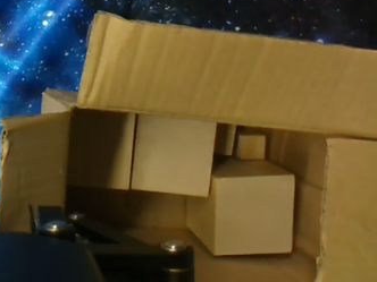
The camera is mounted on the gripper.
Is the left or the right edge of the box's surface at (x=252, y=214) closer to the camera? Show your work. Normal (right, down, forward): [0.33, 0.17, -0.93]
Result: The left edge
